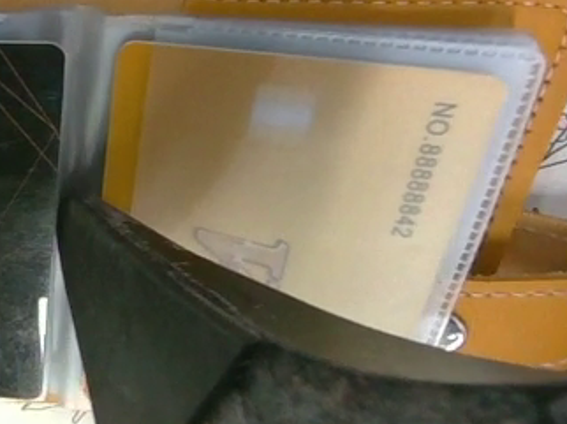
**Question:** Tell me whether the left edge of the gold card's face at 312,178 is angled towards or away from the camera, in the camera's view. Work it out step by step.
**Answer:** Normal (right, down, forward): x=0.15, y=0.51, z=-0.84
Result: Towards.

